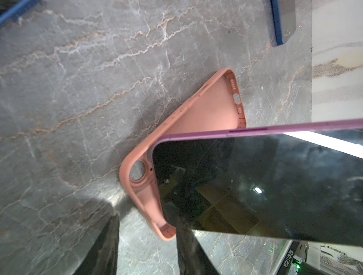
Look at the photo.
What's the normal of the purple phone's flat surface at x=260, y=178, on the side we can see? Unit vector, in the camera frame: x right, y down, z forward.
(-0.10, 0.34, -0.94)
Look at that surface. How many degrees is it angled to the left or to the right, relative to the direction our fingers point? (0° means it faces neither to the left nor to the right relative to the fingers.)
left by 18 degrees
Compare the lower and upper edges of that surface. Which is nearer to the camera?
upper
